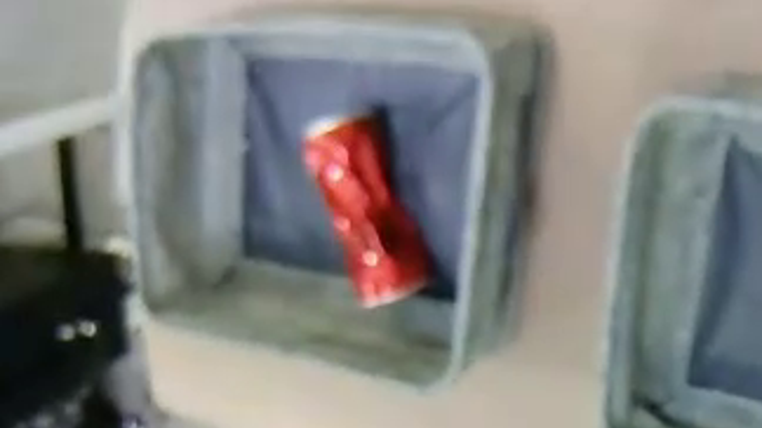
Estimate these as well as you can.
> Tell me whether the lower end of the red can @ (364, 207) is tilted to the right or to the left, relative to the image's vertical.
to the right
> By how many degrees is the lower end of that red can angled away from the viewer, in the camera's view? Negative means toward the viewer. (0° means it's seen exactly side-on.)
5
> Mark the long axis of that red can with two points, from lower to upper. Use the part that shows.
(398, 300) and (332, 114)
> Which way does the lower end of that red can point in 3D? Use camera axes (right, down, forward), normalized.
[0.36, 0.93, 0.10]
